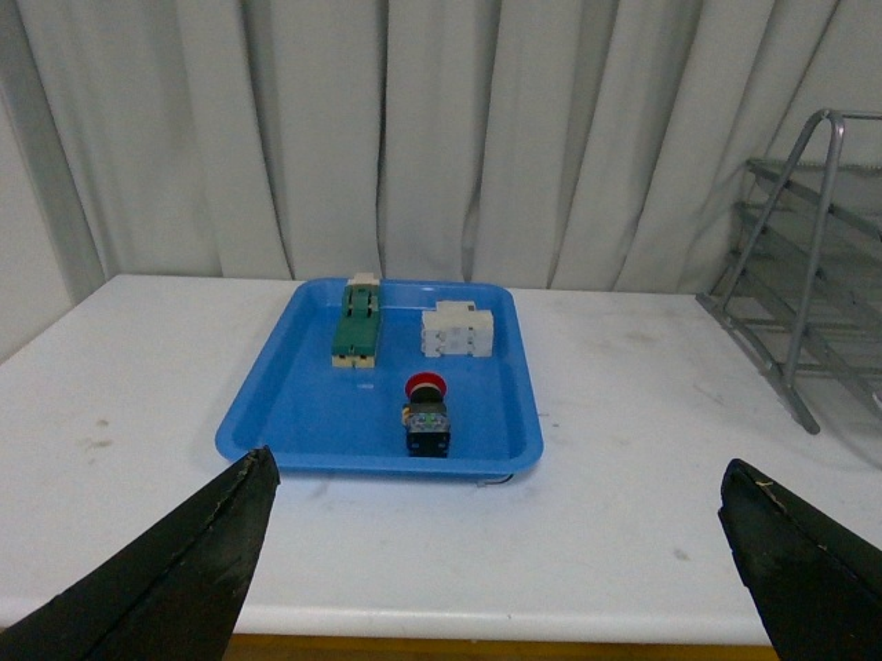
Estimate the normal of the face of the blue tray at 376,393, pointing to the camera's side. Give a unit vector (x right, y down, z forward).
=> [0.03, -0.86, -0.51]
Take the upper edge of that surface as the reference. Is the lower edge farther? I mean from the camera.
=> no
